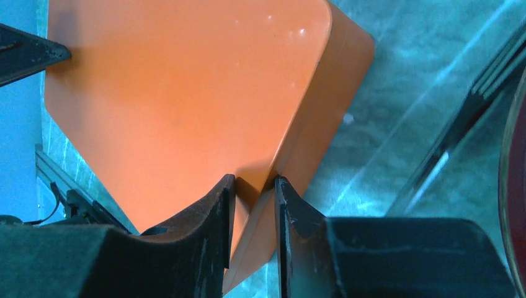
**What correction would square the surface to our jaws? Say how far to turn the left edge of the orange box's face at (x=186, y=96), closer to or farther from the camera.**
Turn it closer to the camera by 35 degrees.

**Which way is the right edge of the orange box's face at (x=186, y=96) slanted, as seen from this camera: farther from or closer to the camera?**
Closer to the camera.

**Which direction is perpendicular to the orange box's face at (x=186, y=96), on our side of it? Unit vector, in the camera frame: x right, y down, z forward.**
[-0.59, 0.07, -0.81]

